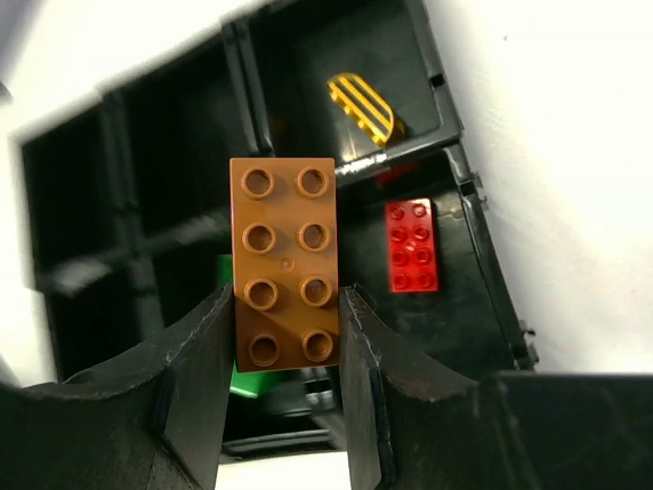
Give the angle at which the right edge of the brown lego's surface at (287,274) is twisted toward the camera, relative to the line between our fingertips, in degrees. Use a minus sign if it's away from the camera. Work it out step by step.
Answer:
Normal (right, down, forward): [0.17, 0.02, -0.99]
Line between the fingertips: [1.00, 0.00, 0.04]
Result: -7
